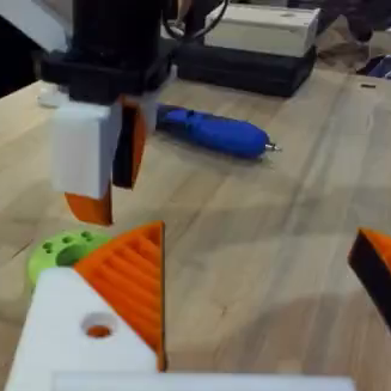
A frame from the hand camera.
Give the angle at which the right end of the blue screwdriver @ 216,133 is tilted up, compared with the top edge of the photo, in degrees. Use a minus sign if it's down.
-15

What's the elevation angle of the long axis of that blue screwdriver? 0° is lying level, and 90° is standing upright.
1°

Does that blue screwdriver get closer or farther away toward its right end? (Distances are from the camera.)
closer

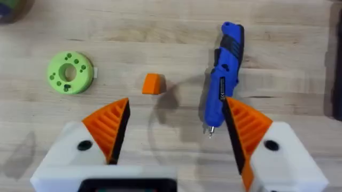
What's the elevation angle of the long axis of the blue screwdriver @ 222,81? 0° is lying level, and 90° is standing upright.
2°

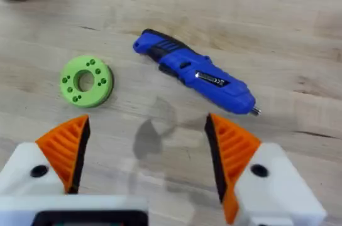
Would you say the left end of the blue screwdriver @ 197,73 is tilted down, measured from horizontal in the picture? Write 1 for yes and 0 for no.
0

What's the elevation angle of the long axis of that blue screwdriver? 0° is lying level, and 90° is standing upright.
3°

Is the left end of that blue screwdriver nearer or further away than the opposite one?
further away

